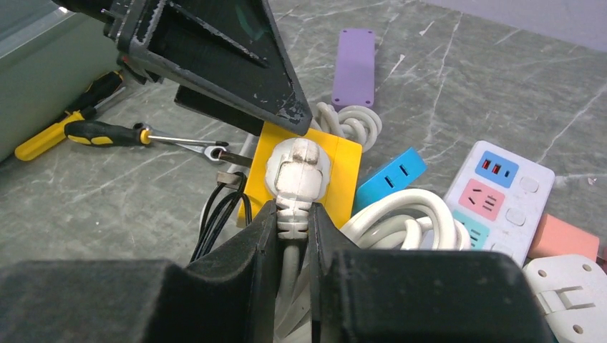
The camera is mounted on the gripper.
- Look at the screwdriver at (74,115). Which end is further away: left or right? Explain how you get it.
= Ends: left (20,160); right (120,74)
Axis, right to left (right, down, forward): (-0.44, 0.77, -0.46)
Result: the right end
